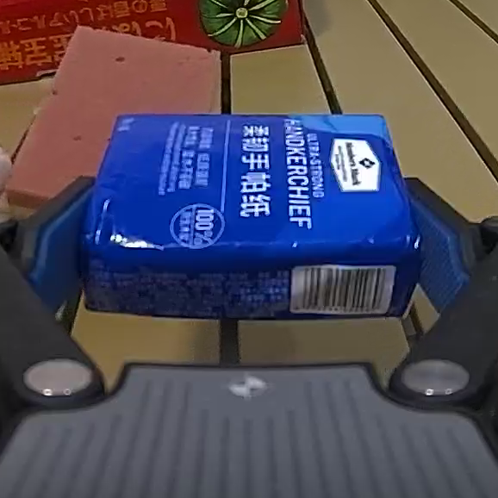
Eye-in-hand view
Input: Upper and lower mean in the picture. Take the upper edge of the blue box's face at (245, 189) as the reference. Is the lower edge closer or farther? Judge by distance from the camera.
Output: closer
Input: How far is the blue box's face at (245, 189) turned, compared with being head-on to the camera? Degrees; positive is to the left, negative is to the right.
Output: 1
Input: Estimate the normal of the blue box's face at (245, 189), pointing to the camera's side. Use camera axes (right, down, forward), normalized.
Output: [-0.01, -0.64, -0.77]
